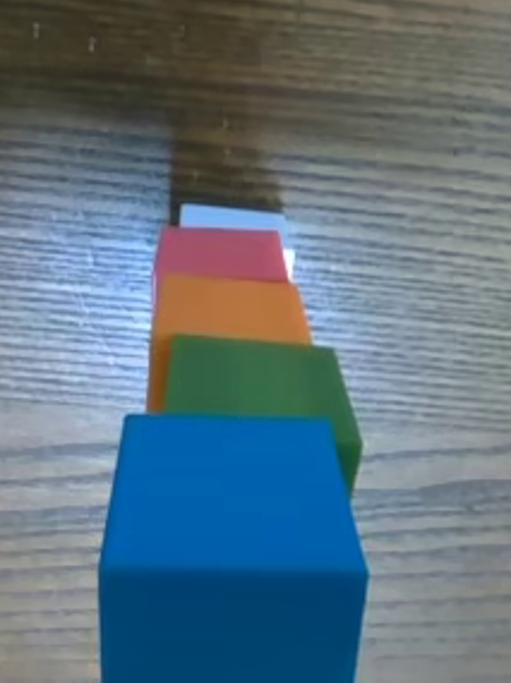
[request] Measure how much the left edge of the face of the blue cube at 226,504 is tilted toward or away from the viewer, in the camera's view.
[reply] toward by 2°
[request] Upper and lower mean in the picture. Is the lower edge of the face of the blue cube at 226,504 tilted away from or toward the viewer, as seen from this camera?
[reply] toward
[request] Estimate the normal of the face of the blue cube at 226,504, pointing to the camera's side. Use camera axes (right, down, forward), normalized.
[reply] (0.04, -0.84, -0.53)
